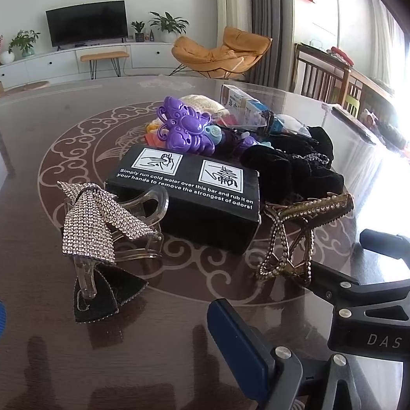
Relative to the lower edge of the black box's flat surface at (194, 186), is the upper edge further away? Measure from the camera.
yes
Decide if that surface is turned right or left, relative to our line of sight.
right
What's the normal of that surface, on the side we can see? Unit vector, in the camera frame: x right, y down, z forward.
[0.19, -0.75, -0.63]
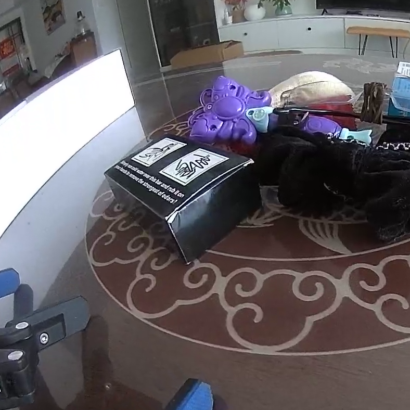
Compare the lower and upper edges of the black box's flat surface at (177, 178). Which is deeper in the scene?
upper
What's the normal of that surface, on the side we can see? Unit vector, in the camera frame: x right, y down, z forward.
[-0.33, -0.77, -0.54]
